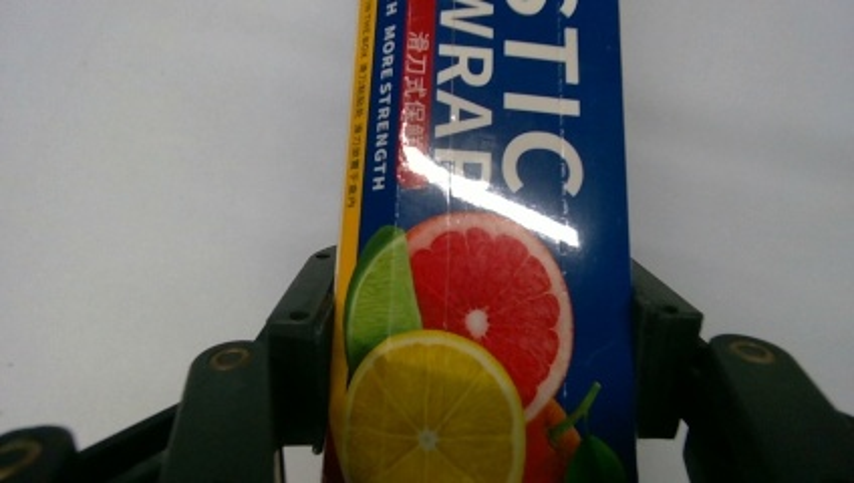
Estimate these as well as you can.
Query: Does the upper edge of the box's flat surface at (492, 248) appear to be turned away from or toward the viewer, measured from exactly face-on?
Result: Away
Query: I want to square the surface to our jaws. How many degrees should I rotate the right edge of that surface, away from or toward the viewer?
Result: Turn it away from the viewer by 1°
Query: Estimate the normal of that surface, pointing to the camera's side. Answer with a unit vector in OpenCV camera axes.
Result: x=-0.01, y=-0.16, z=-0.99
